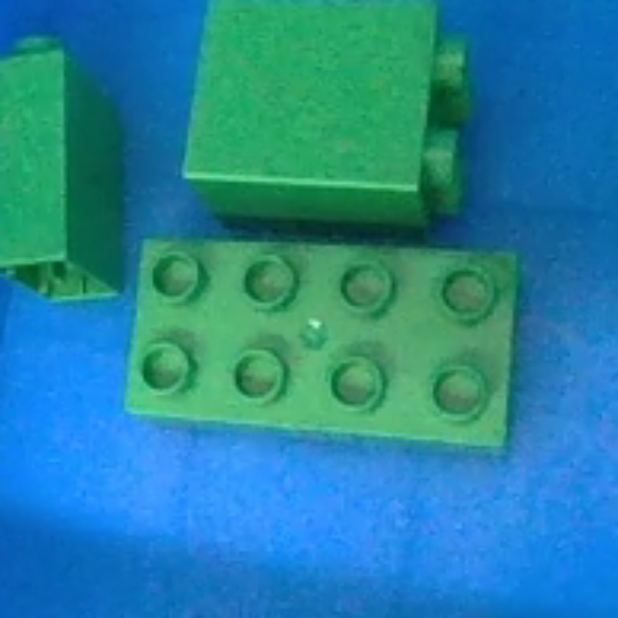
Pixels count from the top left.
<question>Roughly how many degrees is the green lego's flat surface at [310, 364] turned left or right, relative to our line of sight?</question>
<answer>9° left</answer>
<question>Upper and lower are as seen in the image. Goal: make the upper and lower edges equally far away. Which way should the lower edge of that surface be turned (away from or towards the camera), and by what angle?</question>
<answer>Turn it 8° away from the camera</answer>
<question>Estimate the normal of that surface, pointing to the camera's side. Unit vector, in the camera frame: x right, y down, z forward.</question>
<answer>x=-0.16, y=-0.18, z=-0.97</answer>
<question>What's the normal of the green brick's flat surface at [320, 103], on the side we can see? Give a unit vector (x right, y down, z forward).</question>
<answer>x=-0.16, y=-0.21, z=-0.96</answer>
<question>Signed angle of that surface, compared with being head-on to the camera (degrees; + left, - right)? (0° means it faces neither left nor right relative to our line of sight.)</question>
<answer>10</answer>
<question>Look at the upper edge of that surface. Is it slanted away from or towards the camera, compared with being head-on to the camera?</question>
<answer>Away</answer>
